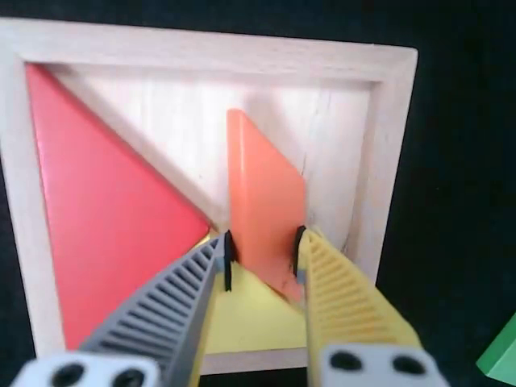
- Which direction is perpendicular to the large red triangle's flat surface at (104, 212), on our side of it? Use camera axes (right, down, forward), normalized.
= x=0.17, y=0.33, z=-0.93
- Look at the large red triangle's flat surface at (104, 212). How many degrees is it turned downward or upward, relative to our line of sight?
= 23 degrees down
